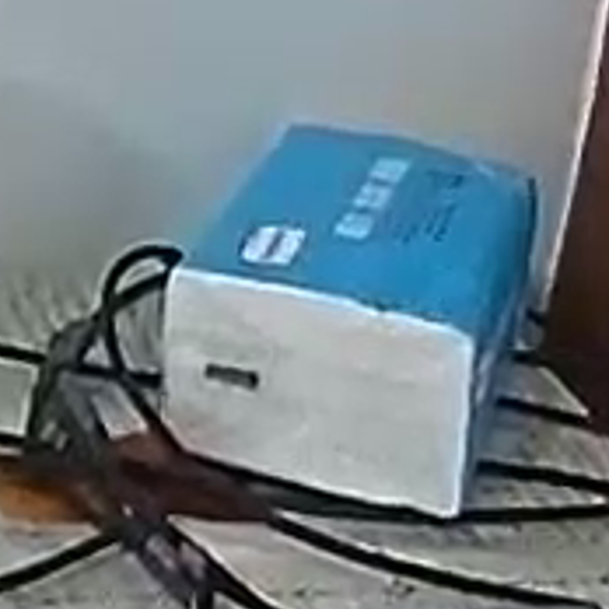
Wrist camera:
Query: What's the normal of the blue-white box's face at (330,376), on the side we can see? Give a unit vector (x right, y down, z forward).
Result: (-0.21, 0.26, -0.94)
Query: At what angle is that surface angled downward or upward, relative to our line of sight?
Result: 17° downward.
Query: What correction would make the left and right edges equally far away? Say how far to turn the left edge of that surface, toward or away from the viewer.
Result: Turn it 12° toward the viewer.
